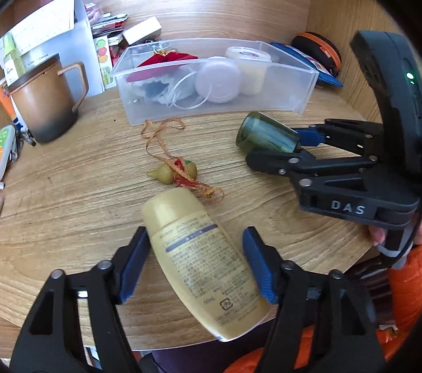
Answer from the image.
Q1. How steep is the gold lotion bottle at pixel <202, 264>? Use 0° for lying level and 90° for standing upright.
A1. 0 degrees

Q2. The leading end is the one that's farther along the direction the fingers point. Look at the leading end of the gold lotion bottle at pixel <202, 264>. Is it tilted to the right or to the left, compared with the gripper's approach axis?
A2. left

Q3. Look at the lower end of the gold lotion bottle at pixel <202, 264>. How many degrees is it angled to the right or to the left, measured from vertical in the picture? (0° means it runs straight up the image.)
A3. right by 32 degrees

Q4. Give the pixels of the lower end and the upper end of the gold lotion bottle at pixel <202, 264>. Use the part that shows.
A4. <247, 332> and <160, 192>

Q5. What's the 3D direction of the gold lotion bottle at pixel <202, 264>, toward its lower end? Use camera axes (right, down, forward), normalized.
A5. (0.54, 0.72, -0.44)

